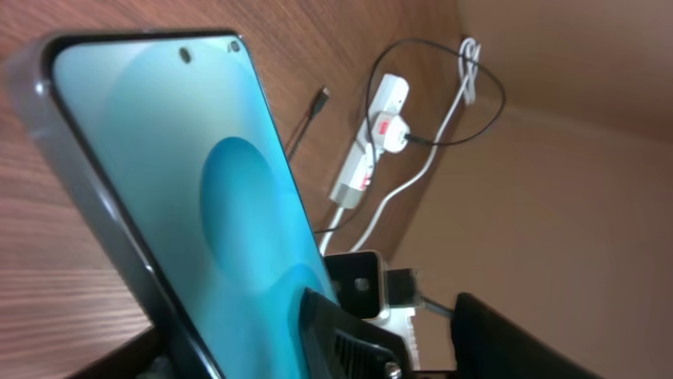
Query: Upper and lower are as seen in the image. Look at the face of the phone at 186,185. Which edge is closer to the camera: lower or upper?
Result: The lower edge.
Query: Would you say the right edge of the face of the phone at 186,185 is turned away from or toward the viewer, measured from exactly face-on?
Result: Away.
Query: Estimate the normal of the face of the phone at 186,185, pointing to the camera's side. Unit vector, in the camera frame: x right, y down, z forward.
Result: (0.92, -0.15, -0.35)
